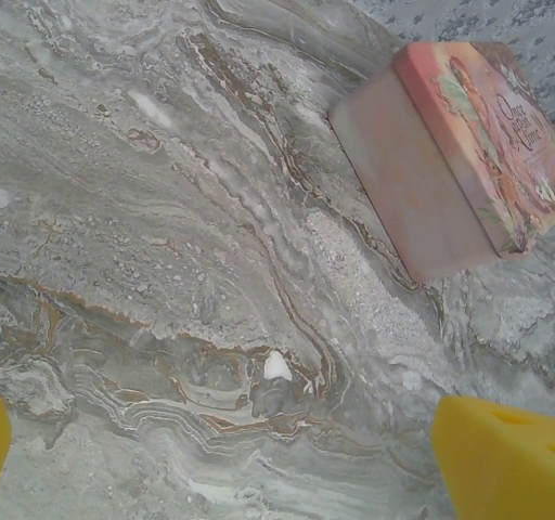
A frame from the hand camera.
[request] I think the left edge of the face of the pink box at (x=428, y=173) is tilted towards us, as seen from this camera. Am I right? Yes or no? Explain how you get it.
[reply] Normal (right, down, forward): x=-0.65, y=0.32, z=-0.68
Result: no
